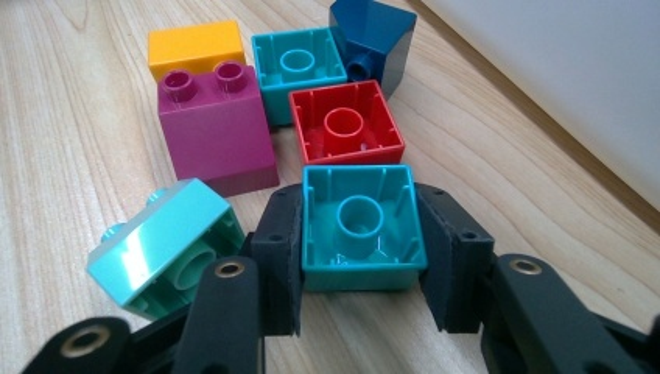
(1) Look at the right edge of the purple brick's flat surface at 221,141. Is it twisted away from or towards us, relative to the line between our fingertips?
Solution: away
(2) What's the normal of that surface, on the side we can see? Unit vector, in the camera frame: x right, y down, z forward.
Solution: (0.21, 0.23, -0.95)
